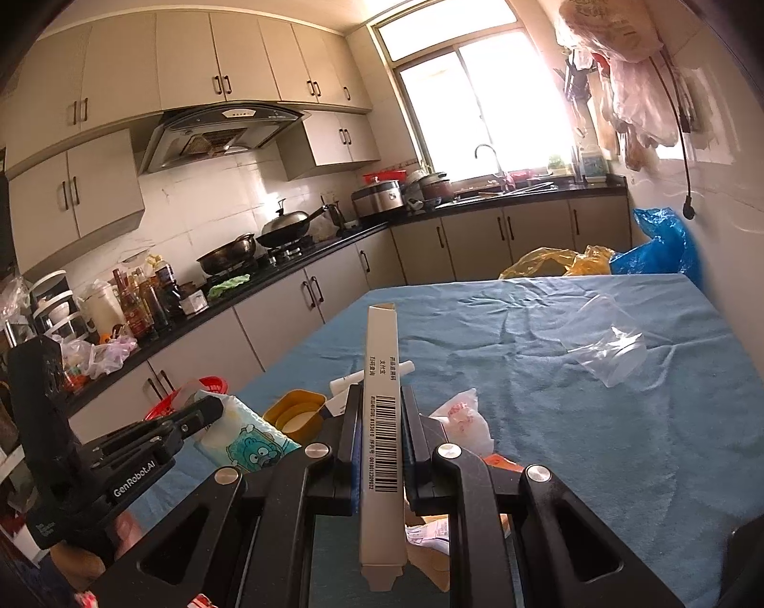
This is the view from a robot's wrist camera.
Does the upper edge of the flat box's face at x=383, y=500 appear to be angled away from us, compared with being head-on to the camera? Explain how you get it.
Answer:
Normal (right, down, forward): x=0.08, y=-0.77, z=-0.63
Result: yes
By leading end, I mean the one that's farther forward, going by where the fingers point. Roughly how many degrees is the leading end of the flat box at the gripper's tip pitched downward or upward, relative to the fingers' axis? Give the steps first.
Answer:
Ends: upper x=383, y=305; lower x=380, y=591
Axis, lower to upper (right, down, forward): x=0.00, y=-0.66, z=0.75
Fingers: x=-0.02, y=-0.21, z=0.98
Result: up by 29°
